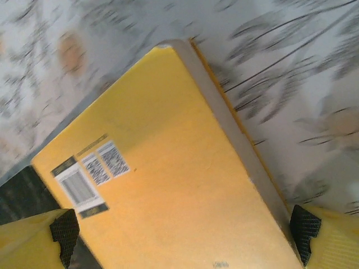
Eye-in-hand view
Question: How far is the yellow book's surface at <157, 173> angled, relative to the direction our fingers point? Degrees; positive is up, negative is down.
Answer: 2

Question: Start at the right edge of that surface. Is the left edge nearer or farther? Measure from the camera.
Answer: farther

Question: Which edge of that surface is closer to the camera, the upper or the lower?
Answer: upper

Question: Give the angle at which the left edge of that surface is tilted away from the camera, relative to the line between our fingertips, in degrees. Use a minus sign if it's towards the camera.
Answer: 25

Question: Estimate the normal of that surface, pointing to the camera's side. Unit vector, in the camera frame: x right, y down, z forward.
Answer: x=-0.43, y=0.37, z=-0.83

